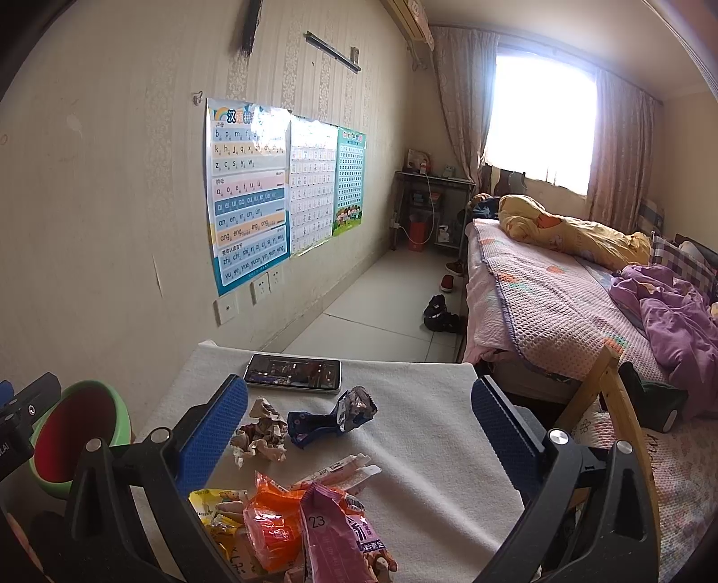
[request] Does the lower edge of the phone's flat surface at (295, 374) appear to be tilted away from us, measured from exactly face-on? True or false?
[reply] False.
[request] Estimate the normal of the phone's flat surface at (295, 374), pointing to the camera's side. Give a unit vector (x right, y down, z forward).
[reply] x=0.08, y=-0.88, z=-0.46
